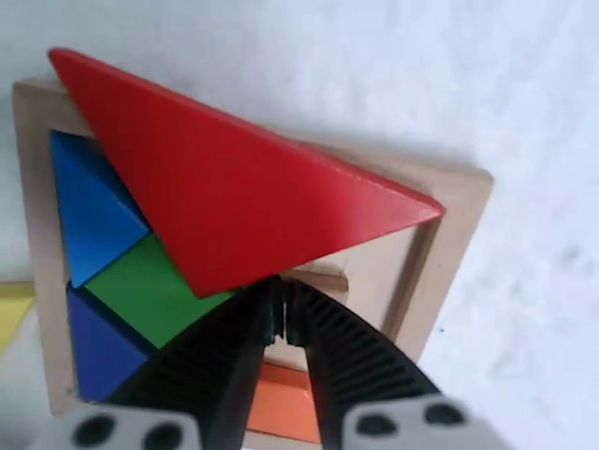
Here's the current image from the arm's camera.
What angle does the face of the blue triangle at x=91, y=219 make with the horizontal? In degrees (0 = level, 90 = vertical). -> 2 degrees
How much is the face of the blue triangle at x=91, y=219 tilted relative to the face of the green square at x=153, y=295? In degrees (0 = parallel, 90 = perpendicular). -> 2 degrees
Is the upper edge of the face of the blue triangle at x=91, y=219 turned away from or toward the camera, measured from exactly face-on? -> toward the camera
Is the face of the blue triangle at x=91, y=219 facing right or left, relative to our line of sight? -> left
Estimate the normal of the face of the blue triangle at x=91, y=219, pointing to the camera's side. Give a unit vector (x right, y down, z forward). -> x=-0.10, y=0.43, z=-0.90
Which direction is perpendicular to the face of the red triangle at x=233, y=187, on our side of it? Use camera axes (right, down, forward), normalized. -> x=-0.18, y=0.46, z=-0.87
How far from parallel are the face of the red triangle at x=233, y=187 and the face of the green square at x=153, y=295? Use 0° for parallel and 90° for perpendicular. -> 6 degrees
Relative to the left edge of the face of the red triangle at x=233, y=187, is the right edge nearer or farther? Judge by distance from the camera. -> nearer
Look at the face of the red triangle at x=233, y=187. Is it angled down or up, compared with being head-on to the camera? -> down
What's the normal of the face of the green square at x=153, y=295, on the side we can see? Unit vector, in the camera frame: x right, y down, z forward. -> x=-0.07, y=0.46, z=-0.88
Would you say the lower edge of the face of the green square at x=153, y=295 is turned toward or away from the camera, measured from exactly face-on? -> away from the camera
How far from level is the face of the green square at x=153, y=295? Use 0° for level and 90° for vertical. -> 0 degrees
